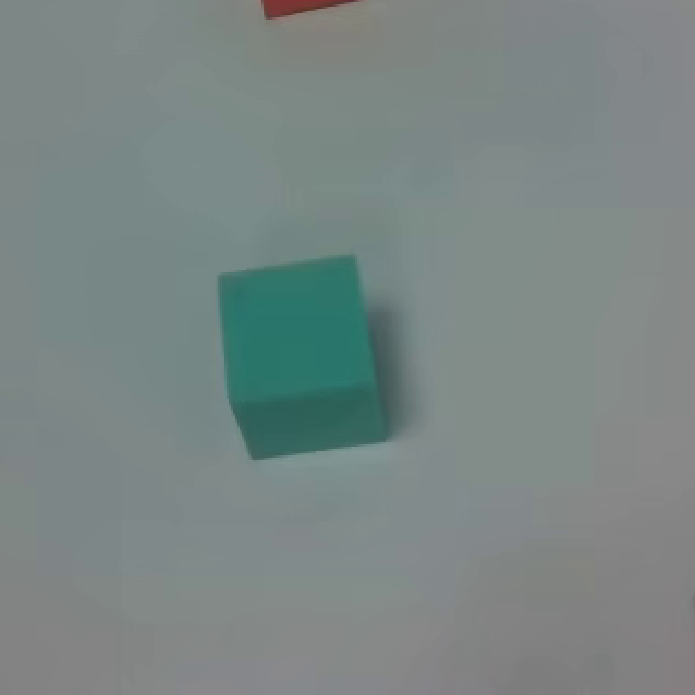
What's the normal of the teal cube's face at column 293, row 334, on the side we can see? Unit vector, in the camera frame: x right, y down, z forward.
x=-0.09, y=-0.50, z=-0.86
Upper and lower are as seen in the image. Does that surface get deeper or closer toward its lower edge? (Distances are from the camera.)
Closer.
